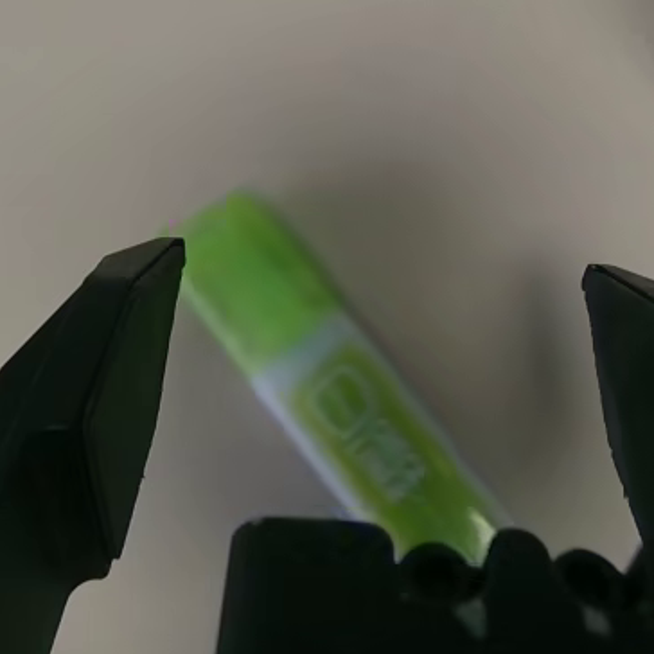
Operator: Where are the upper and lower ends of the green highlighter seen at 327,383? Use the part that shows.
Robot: 196,208 and 469,570
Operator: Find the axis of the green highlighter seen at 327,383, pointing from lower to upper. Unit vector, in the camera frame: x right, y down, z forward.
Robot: [-0.60, -0.78, 0.17]
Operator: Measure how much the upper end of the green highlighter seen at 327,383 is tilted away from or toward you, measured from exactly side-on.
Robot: away by 7°
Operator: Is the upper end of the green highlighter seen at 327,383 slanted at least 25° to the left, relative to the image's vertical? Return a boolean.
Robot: true
